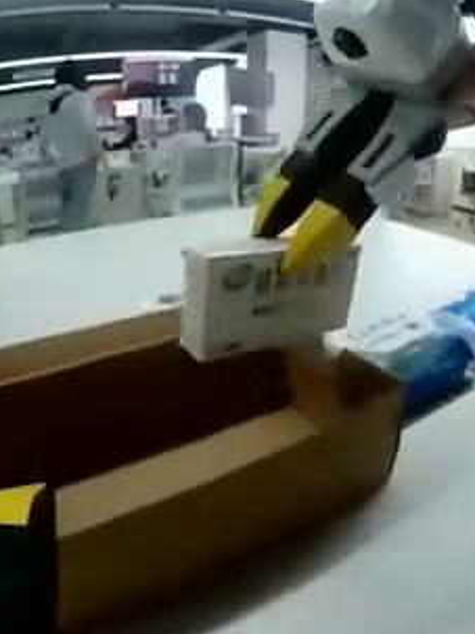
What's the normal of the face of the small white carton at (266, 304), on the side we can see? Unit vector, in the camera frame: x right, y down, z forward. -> (0.53, 0.37, -0.76)
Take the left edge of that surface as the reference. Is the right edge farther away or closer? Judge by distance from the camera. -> Farther away.
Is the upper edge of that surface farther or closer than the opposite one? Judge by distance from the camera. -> Closer.
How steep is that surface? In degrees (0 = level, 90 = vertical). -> 88°.
